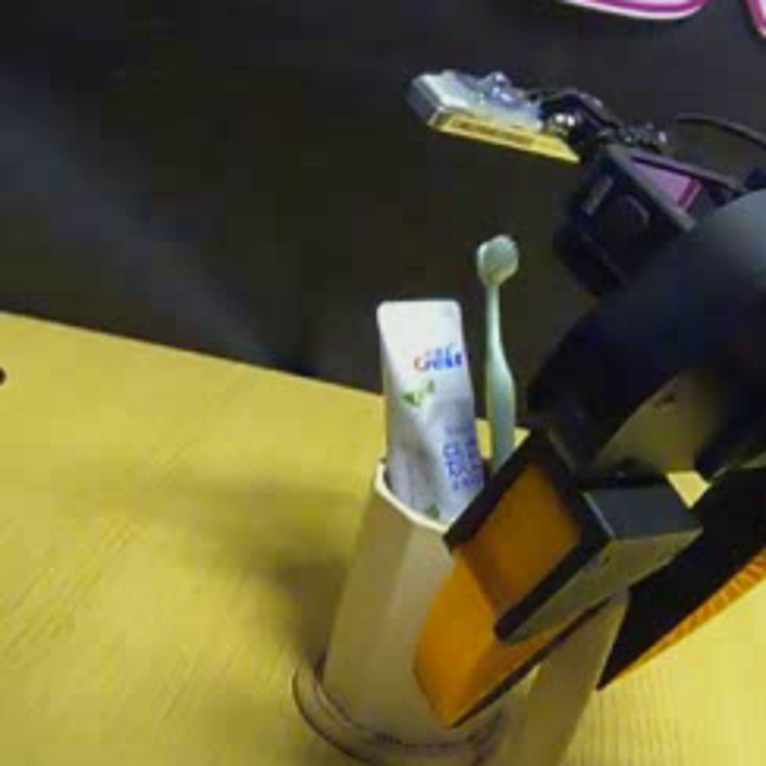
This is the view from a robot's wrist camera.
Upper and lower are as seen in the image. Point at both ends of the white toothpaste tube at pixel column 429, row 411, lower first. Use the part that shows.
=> column 437, row 523 and column 419, row 300
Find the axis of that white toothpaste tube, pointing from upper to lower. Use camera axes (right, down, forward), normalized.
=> (0.06, 0.97, -0.23)
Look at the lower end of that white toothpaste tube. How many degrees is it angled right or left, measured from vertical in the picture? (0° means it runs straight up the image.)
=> Right by 4 degrees.
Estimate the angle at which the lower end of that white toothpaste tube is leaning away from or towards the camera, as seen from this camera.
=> Towards by 12 degrees.
